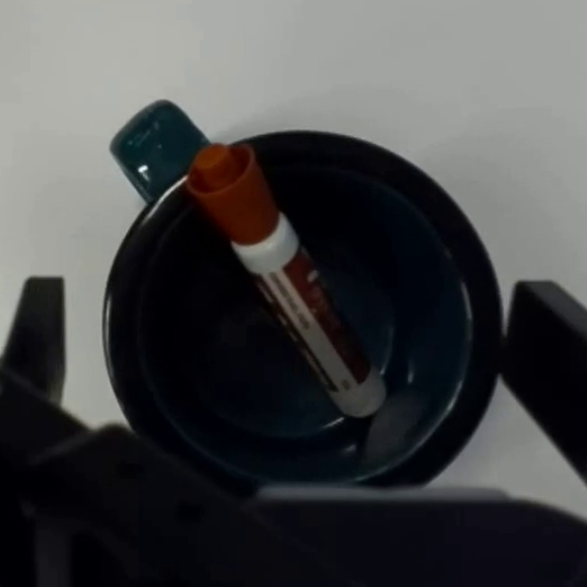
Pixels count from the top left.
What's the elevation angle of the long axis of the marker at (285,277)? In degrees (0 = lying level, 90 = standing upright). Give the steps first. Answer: Ends: lower (370,415); upper (204,147)
Axis, upper to lower (right, down, forward): [0.37, 0.61, 0.70]
Up: [0.07, -0.06, -1.00]
Result: 45°
